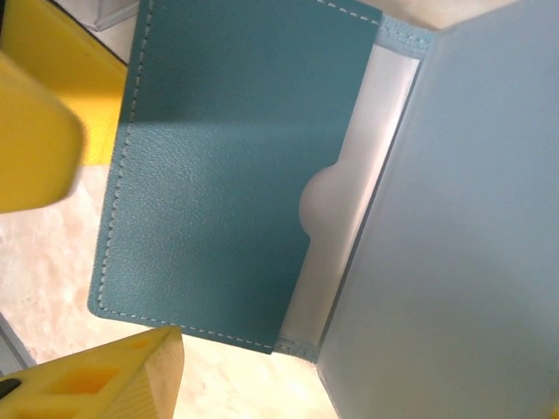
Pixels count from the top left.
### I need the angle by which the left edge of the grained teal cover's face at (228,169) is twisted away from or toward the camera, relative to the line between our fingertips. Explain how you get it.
Normal (right, down, forward): [0.08, 0.22, -0.97]
Line between the fingertips: [1.00, 0.00, 0.00]
Result: 5° toward.

